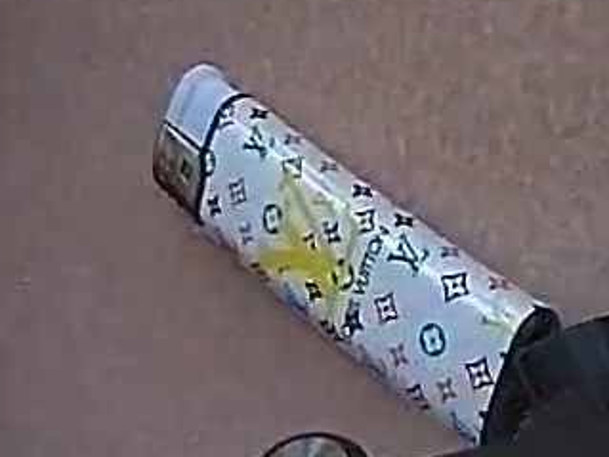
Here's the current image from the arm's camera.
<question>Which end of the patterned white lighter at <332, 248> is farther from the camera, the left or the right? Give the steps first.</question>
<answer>Ends: right <511, 386>; left <166, 96>
Axis, left to right (right, down, forward): [0.59, 0.47, -0.65]
Result: The left end</answer>
